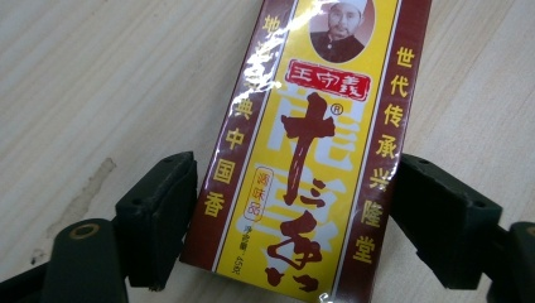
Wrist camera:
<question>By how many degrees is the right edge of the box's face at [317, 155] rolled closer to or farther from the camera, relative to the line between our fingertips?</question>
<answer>3° closer.</answer>
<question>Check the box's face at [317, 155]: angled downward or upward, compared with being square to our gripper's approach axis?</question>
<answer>Up.</answer>
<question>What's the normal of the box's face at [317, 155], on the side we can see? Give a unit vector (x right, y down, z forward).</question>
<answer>(-0.06, -0.14, -0.99)</answer>
